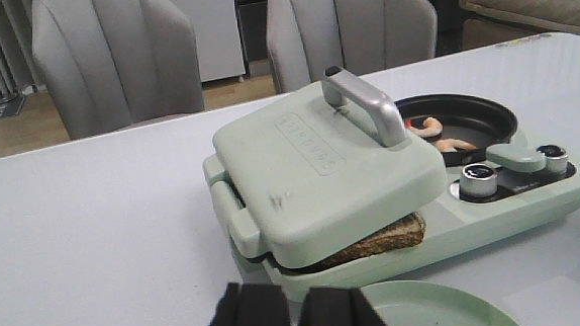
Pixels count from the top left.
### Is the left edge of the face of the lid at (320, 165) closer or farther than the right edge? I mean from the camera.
Farther.

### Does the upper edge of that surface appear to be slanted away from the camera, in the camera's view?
Yes.

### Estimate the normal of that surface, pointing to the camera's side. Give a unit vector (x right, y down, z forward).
x=-0.32, y=-0.79, z=-0.52

